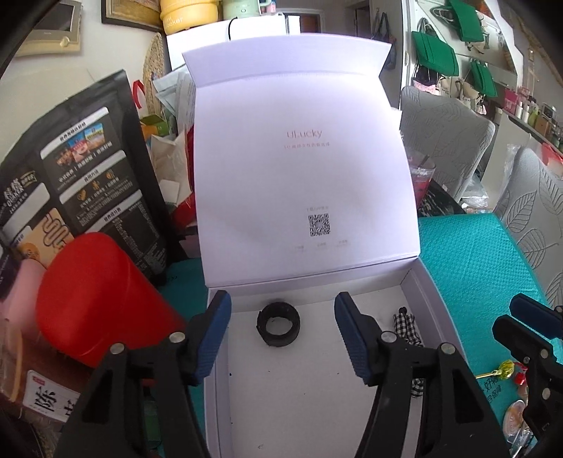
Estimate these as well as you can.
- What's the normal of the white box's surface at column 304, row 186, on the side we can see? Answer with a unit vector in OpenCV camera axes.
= (0.02, -0.03, -1.00)
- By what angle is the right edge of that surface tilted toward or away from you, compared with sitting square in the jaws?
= 0 degrees
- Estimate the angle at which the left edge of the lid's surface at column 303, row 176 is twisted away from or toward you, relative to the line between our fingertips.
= 0 degrees
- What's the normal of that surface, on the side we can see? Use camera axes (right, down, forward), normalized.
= (0.02, -0.03, -1.00)
